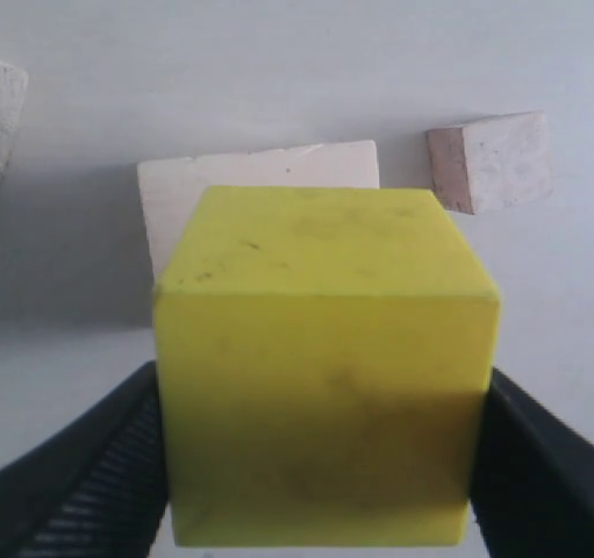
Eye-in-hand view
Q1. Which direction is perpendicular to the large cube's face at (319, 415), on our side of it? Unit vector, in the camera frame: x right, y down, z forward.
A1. x=0.00, y=0.42, z=-0.91

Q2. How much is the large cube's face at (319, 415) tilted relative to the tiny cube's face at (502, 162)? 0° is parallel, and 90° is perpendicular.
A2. 17°

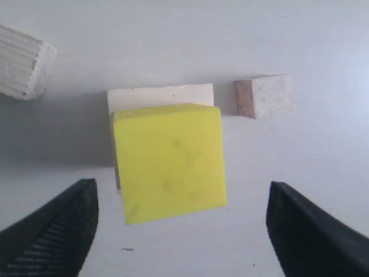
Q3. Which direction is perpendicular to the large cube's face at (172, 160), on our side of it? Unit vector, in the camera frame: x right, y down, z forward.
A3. x=0.21, y=0.16, z=-0.96

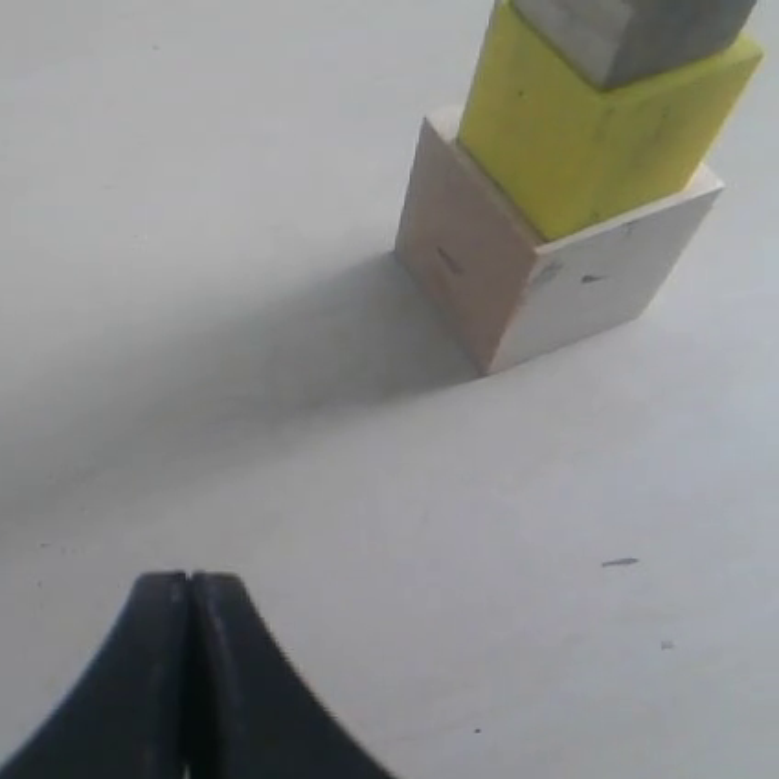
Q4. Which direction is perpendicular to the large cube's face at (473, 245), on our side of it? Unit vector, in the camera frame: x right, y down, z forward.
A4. x=-0.86, y=0.36, z=-0.38

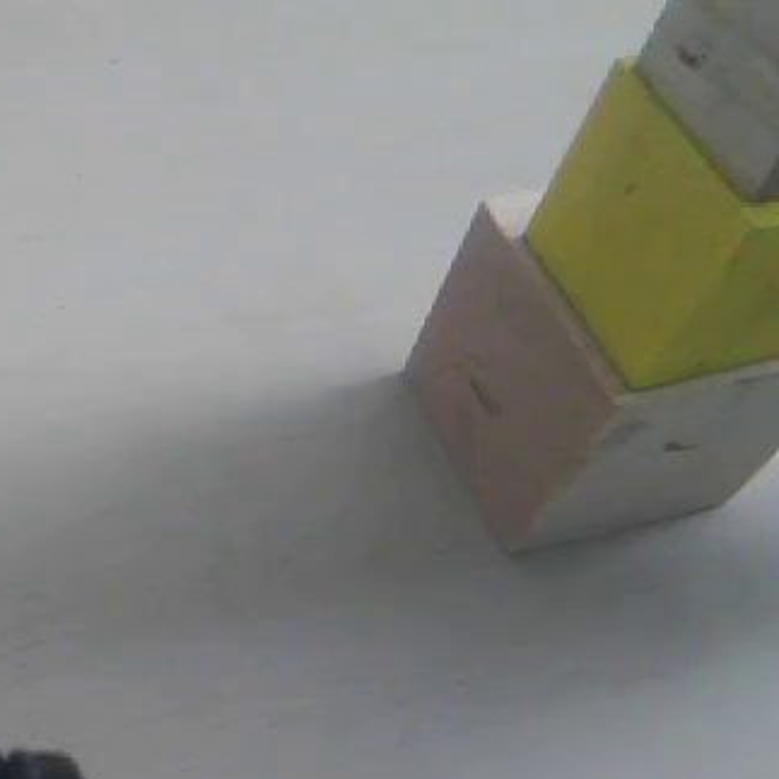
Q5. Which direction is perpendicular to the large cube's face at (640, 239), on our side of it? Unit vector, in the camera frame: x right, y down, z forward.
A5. x=-0.85, y=0.21, z=-0.48

